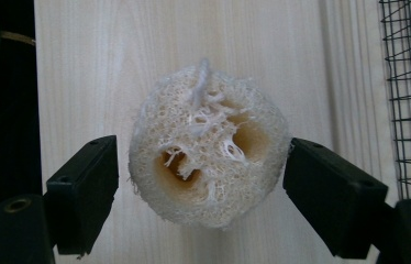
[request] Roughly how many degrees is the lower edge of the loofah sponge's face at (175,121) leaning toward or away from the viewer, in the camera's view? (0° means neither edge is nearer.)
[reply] 5 degrees away from the viewer.
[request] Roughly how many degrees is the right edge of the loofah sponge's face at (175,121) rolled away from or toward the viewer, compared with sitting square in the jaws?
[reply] 1 degree away from the viewer.
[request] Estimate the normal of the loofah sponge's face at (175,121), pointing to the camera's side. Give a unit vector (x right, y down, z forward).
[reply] x=0.14, y=0.13, z=-0.98
